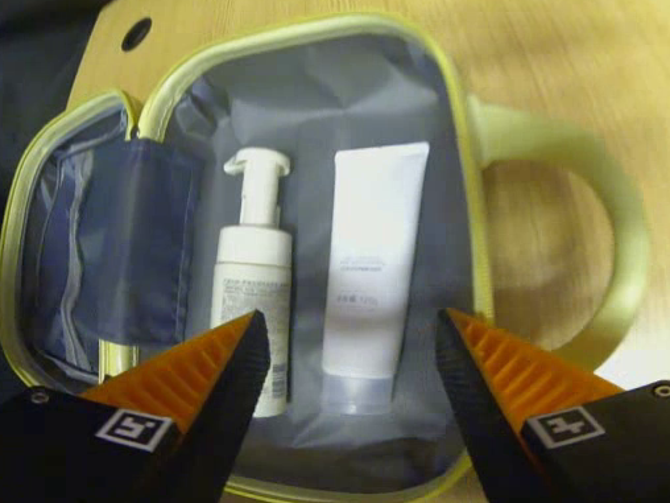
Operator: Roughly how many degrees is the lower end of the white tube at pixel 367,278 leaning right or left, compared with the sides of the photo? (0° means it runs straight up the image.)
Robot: 4° left
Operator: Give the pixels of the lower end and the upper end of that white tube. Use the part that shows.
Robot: 355,414 and 375,140
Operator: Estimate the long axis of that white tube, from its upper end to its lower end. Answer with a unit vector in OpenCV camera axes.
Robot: [-0.07, 1.00, -0.04]
